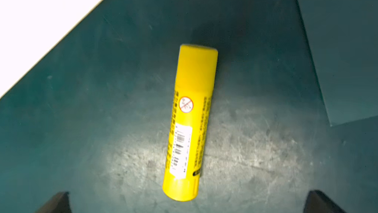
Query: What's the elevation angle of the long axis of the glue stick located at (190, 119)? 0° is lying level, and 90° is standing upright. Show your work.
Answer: Ends: upper (200, 46); lower (178, 200)
Axis, lower to upper (right, down, forward): x=0.15, y=-0.96, z=-0.25
Up: x=-0.19, y=0.24, z=-0.95
Result: 1 degree
